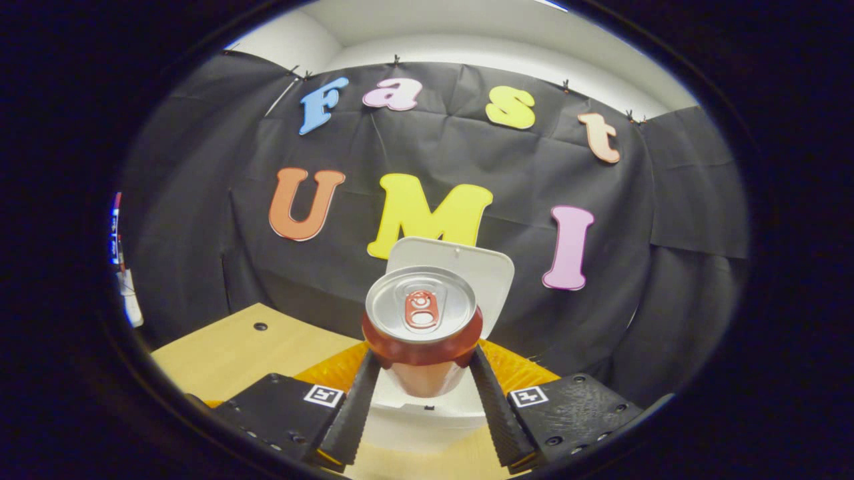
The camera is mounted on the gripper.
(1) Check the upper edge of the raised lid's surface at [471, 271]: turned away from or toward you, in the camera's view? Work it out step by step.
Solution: Normal (right, down, forward): (-0.05, 0.14, -0.99)
Result: toward
